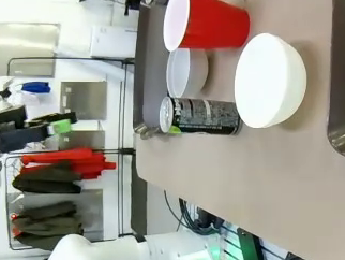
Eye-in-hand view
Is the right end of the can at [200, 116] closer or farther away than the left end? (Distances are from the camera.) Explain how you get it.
Ends: right [240, 117]; left [160, 116]
Axis, left to right (right, down, forward): x=0.95, y=-0.01, z=0.33
Result: Farther away.
